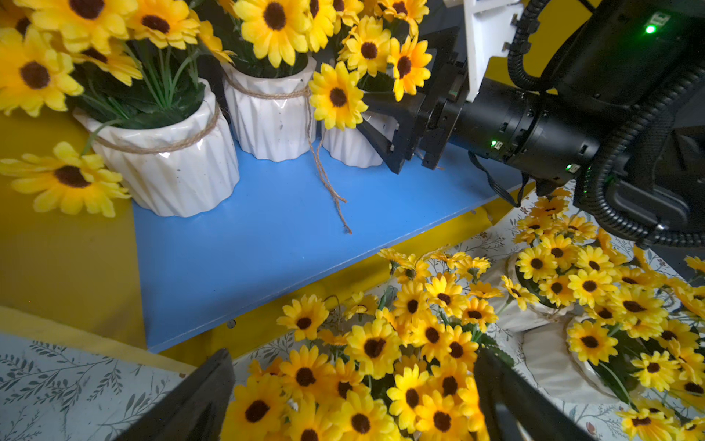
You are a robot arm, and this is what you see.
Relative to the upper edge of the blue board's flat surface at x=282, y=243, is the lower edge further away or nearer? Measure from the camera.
nearer

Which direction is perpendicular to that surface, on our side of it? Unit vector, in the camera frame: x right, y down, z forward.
x=0.17, y=-0.56, z=-0.81

